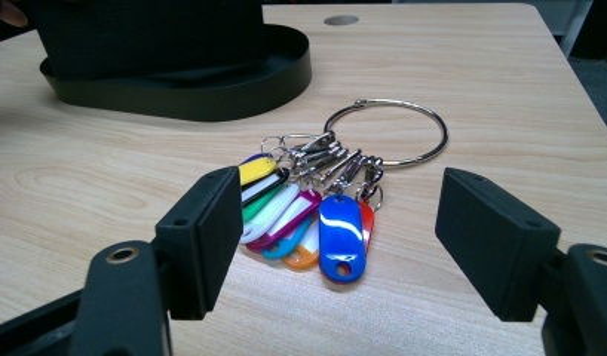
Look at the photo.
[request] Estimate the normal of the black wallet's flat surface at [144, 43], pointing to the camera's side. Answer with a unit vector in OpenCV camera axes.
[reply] x=0.12, y=0.65, z=-0.75
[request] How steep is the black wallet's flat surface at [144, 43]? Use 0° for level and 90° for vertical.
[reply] 89 degrees
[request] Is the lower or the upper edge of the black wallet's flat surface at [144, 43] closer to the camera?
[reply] the upper edge
